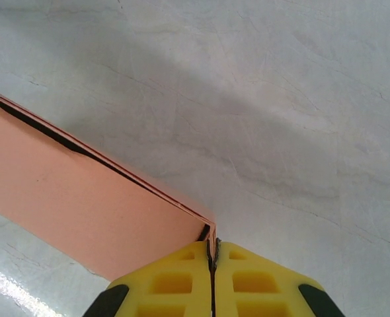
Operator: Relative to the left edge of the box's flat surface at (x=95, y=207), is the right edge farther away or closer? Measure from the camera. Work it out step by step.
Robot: Normal (right, down, forward): [-0.09, -0.07, -0.99]
Result: Closer.
